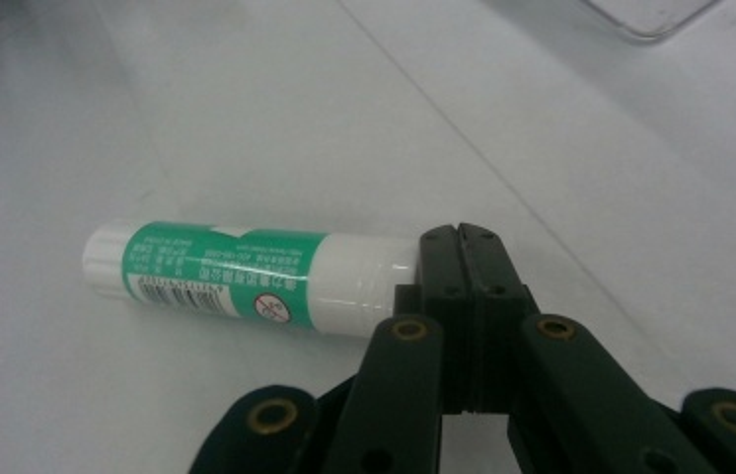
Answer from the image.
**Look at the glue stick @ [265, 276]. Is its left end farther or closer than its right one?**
Farther.

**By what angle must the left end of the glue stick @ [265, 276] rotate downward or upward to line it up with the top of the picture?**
Turn it downward by 7 deg.

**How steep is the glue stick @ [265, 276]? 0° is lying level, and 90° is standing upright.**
3 deg.

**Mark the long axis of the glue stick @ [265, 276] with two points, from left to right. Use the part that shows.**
[83, 253] and [412, 294]

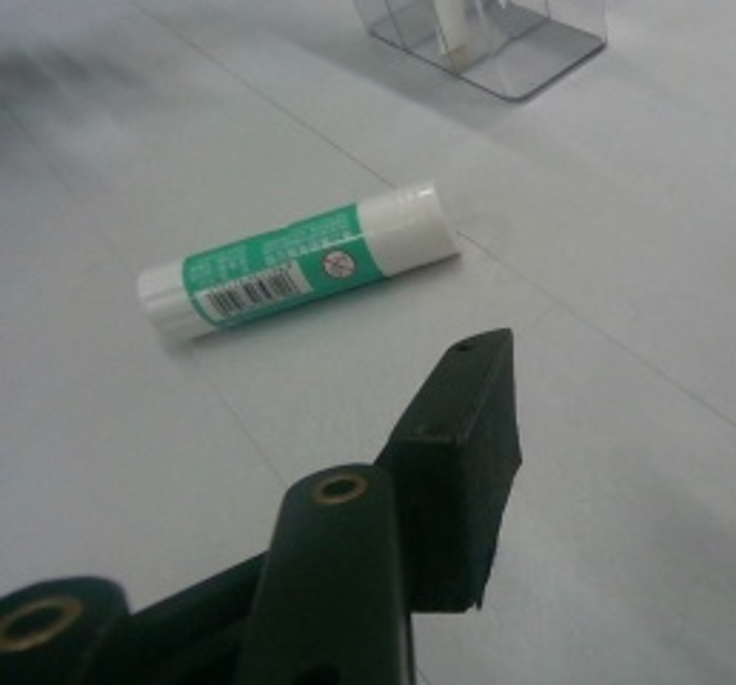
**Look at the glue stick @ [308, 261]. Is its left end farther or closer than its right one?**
Farther.

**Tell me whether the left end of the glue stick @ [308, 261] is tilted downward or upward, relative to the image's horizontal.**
Downward.

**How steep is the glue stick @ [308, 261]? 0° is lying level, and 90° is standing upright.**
0 deg.

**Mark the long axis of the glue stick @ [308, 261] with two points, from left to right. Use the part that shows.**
[149, 316] and [444, 214]

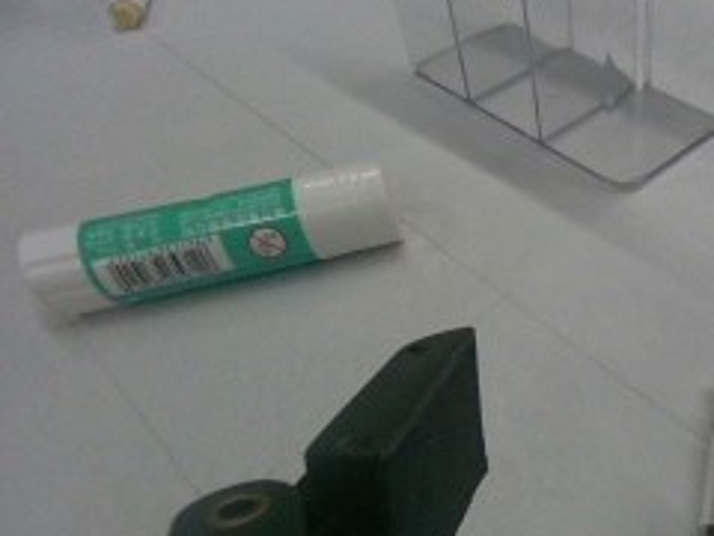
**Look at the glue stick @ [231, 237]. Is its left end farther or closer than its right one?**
Farther.

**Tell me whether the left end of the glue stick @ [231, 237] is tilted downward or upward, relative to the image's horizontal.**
Downward.

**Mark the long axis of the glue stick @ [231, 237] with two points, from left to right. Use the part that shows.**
[27, 280] and [391, 203]

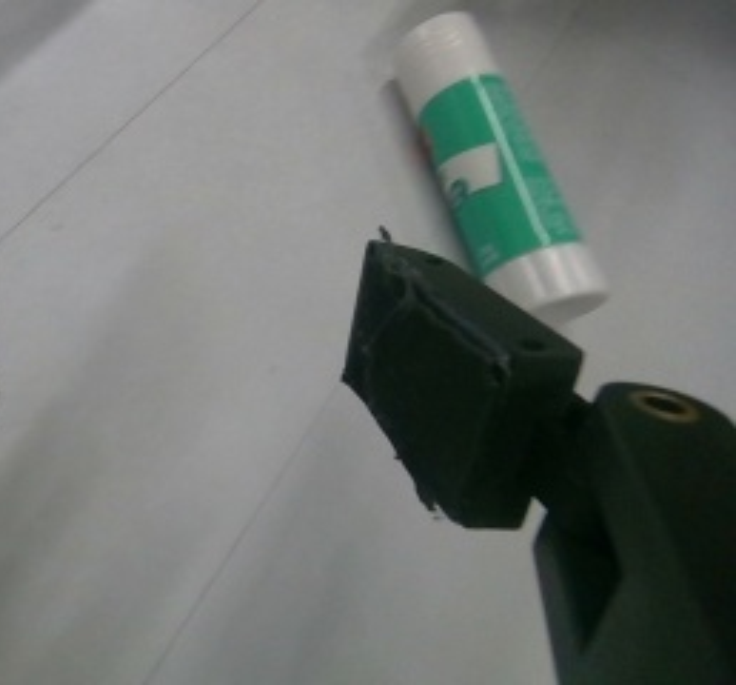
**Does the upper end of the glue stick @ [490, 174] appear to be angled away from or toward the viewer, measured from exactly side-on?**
Away from the viewer.

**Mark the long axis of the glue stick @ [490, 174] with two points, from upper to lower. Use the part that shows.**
[420, 26] and [560, 323]

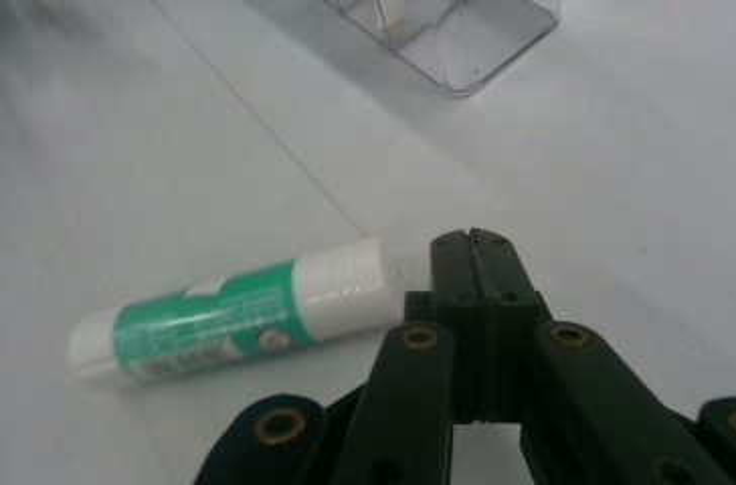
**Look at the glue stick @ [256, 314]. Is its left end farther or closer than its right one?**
Farther.

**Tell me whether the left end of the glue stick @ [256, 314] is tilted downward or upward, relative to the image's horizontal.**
Downward.

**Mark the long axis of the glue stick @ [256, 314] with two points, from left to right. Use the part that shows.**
[69, 359] and [400, 279]

